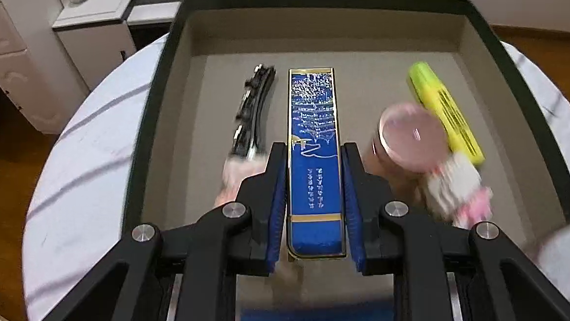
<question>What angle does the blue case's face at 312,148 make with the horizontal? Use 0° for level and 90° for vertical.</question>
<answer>9 deg.</answer>
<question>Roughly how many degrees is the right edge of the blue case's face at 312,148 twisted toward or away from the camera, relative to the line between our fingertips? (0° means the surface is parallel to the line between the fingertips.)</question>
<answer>Toward the camera by 2 deg.</answer>
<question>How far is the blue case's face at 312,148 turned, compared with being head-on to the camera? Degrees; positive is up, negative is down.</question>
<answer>20</answer>
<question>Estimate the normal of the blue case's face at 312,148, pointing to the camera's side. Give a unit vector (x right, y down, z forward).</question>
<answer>x=-0.09, y=-0.30, z=-0.95</answer>
